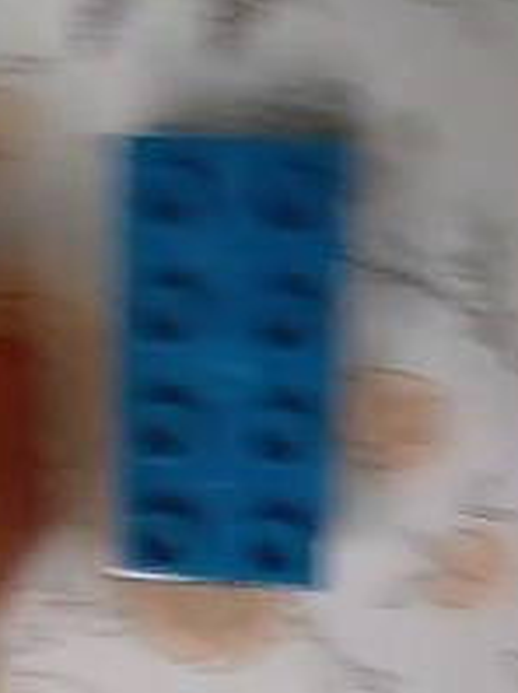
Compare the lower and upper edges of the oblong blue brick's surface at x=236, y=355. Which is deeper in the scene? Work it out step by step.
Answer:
Normal (right, down, forward): (-0.07, 0.20, -0.98)
Result: lower
